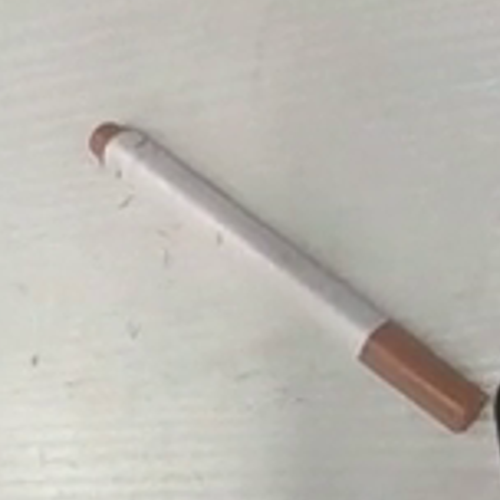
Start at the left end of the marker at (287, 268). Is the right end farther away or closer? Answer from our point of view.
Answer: Closer
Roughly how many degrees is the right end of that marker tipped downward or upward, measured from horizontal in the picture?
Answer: Down by 38°
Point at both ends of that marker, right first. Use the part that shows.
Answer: (479, 416) and (102, 124)
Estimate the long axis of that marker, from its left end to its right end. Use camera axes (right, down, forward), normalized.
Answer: x=0.75, y=0.59, z=-0.29
